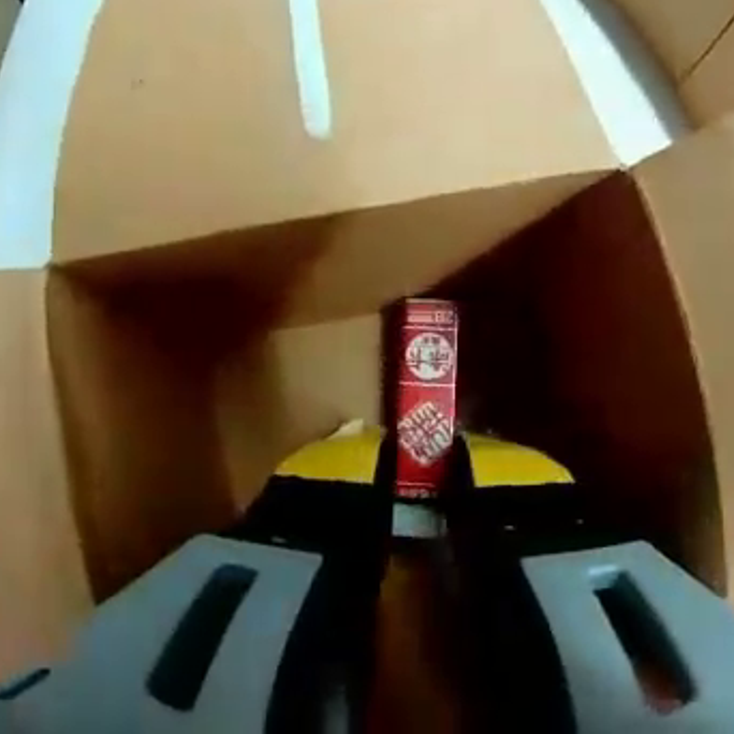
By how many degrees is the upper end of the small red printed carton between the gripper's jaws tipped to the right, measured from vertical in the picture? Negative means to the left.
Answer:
3
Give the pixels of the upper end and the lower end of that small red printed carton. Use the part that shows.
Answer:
(429, 299) and (418, 499)
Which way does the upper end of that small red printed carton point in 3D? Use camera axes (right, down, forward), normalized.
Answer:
(0.08, -1.00, 0.04)
